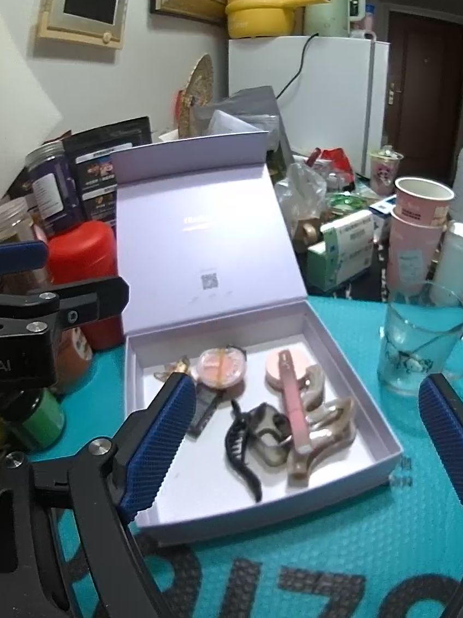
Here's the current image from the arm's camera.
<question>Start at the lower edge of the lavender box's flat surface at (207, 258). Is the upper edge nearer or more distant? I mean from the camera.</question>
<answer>More distant</answer>
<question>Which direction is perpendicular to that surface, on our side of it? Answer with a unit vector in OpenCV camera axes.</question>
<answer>x=0.02, y=-0.32, z=-0.95</answer>
